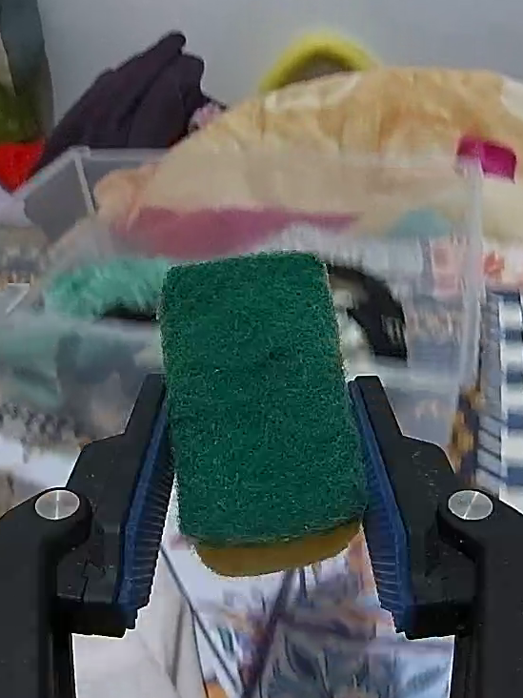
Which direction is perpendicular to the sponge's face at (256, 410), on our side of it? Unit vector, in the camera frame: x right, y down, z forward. x=0.01, y=-0.39, z=-0.92
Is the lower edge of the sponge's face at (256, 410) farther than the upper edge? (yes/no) No
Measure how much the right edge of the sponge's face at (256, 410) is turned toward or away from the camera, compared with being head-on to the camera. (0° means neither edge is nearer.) 0 degrees
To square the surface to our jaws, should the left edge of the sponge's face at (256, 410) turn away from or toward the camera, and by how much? 0 degrees
